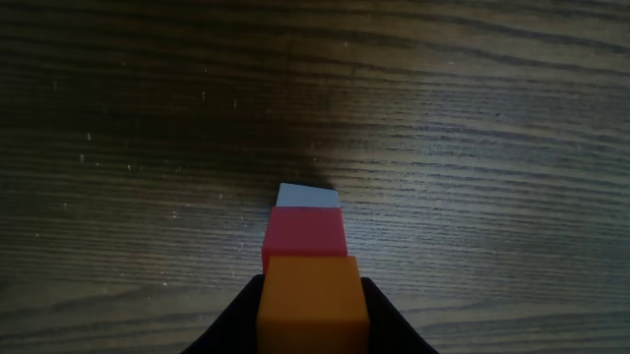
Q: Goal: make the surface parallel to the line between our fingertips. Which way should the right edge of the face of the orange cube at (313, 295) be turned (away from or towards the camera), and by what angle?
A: turn it away from the camera by 3°
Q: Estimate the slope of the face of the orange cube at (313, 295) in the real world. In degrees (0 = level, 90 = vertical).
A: 84°
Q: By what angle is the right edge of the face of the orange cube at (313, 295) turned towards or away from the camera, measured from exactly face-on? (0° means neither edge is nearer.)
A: towards the camera by 1°
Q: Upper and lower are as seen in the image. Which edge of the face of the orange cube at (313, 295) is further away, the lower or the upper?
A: the upper edge
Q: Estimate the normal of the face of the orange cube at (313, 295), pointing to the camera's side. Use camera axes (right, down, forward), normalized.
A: (-0.02, -0.89, -0.46)
